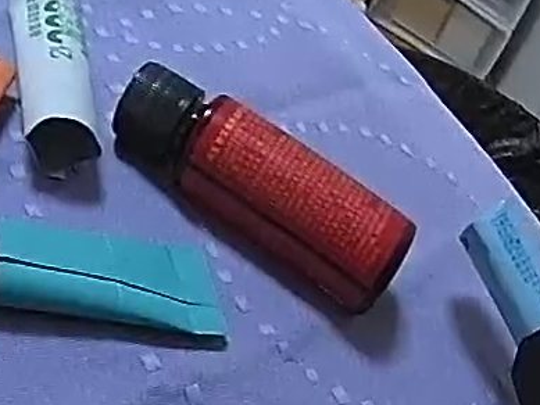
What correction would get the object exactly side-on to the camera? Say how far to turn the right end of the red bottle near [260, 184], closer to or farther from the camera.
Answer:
Turn it farther from the camera by 7°
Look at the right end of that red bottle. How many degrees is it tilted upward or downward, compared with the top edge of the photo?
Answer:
Down by 34°
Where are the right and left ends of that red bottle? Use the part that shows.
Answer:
[392, 280] and [122, 95]
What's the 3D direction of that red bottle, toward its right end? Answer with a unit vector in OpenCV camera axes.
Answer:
[0.84, 0.54, -0.10]
